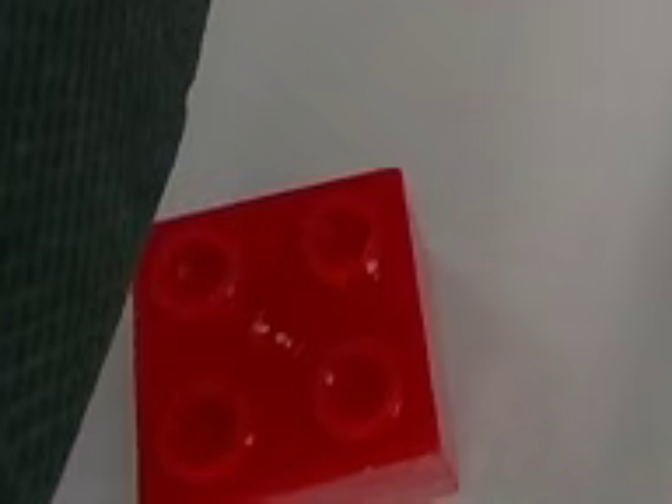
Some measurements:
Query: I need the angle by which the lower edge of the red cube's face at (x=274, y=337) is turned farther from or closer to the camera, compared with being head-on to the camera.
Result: closer to the camera by 12°
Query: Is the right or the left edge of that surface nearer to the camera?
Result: the right edge
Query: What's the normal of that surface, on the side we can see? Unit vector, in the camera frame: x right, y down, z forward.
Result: [-0.13, -0.26, -0.96]
